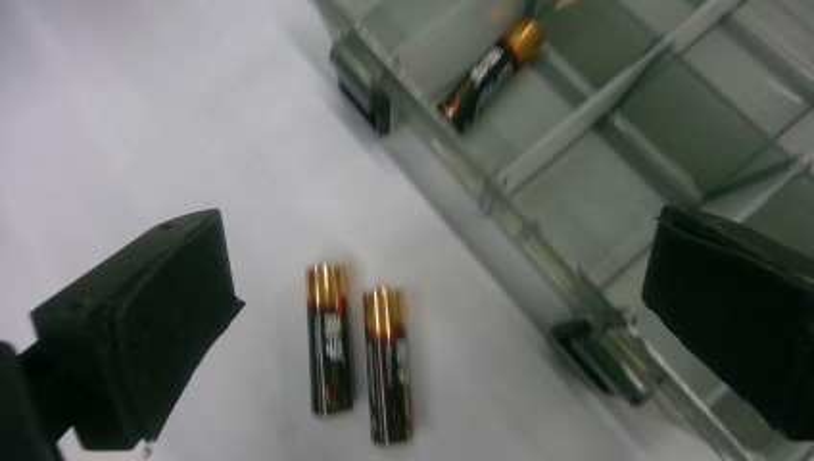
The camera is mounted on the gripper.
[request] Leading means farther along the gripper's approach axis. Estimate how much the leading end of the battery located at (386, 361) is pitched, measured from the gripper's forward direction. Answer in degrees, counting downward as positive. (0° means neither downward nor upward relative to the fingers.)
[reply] -63
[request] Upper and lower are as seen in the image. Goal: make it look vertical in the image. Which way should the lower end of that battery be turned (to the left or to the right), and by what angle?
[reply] Turn it 4° left.
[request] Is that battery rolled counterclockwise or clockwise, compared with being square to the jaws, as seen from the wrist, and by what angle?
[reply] 6° CCW.
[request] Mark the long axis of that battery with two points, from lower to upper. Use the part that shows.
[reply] (393, 443) and (381, 287)
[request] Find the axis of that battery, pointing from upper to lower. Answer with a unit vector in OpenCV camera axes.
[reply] [0.09, 0.98, -0.16]
